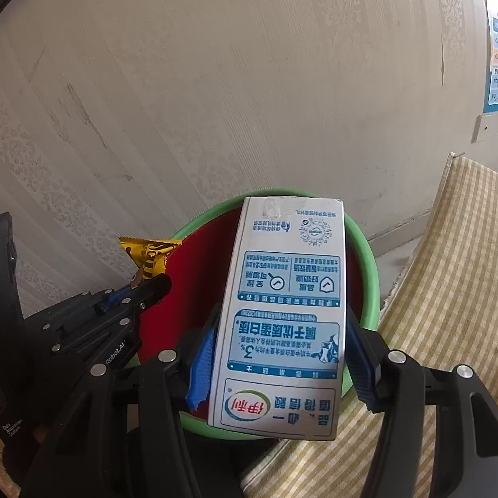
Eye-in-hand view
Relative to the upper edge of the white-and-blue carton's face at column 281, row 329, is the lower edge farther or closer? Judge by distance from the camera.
Closer.
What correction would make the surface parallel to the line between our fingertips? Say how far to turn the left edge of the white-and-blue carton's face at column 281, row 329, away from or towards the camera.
Turn it 8° towards the camera.
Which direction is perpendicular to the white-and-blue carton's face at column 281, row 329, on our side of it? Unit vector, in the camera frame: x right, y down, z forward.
(-0.24, -0.47, -0.85)
